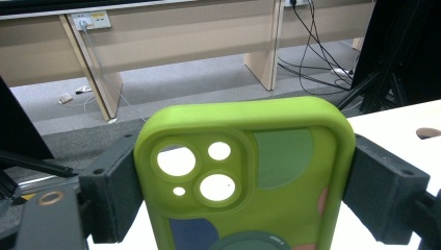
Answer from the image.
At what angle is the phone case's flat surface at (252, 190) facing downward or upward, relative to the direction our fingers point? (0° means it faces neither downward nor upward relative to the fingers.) Downward by 1°.
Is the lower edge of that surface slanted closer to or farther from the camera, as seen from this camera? Farther from the camera.
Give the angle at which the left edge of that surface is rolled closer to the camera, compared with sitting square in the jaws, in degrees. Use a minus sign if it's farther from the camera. 1
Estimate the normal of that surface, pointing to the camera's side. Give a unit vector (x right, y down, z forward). x=0.02, y=0.31, z=-0.95
